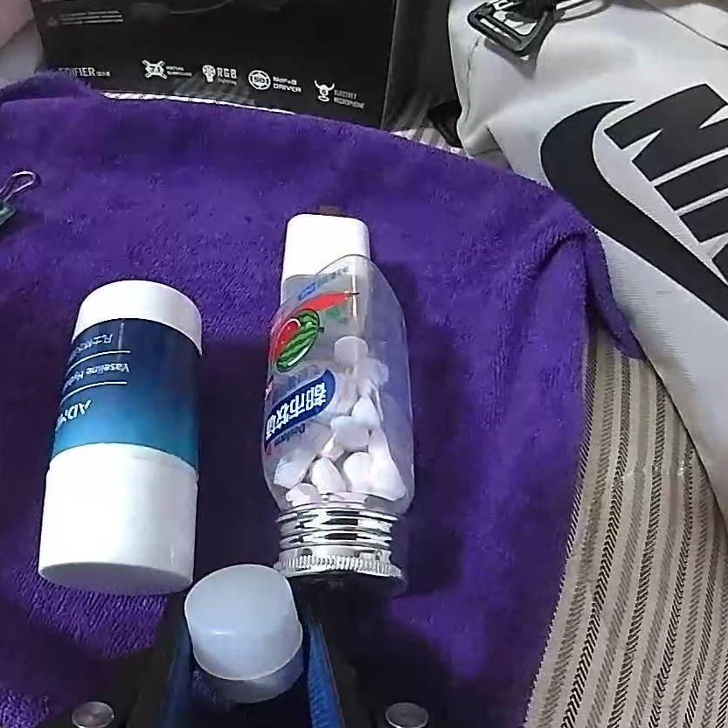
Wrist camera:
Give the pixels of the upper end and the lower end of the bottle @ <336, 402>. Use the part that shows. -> <327, 213> and <338, 593>
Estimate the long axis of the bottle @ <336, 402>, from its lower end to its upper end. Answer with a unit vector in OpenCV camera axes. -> (-0.05, -0.85, 0.53)
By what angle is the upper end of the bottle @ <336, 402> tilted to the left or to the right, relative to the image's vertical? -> to the left by 2 degrees
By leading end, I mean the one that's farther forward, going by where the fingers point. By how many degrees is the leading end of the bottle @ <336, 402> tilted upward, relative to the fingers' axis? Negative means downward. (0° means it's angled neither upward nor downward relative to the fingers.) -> 55
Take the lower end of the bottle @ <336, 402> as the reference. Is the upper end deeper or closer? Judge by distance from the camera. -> deeper
